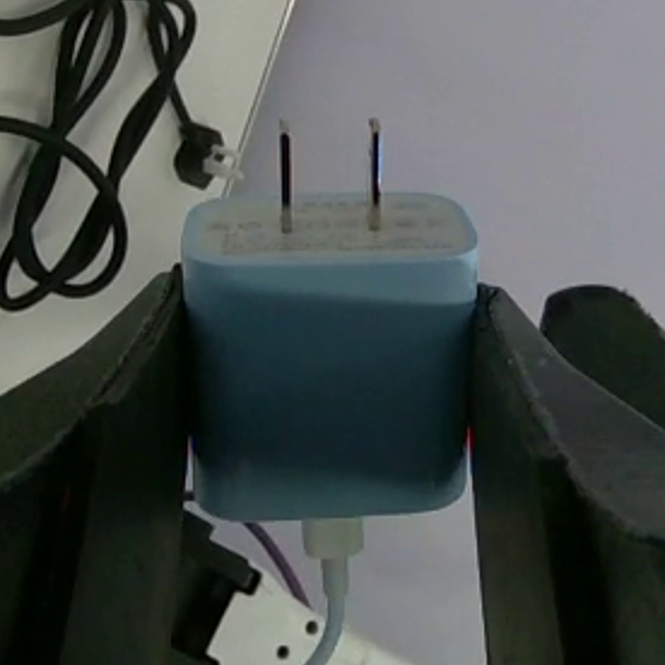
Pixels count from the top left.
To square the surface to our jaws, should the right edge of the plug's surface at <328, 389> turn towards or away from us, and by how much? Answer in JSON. {"turn": "towards", "degrees": 6}
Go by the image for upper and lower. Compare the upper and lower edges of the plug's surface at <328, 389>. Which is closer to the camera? Upper.
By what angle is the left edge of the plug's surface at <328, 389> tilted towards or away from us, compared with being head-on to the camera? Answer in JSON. {"direction": "towards", "degrees": 3}
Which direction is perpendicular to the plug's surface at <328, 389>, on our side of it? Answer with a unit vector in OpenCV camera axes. (0.05, 0.49, -0.87)
